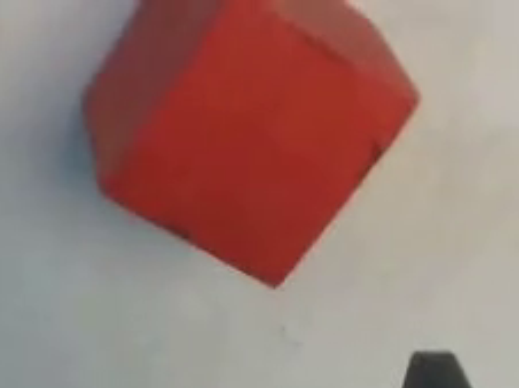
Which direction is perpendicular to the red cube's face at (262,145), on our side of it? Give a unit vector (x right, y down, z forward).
x=0.16, y=0.44, z=-0.88

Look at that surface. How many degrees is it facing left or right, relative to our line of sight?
right by 10 degrees

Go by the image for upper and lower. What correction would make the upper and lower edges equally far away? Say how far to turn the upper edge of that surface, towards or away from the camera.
turn it away from the camera by 25 degrees

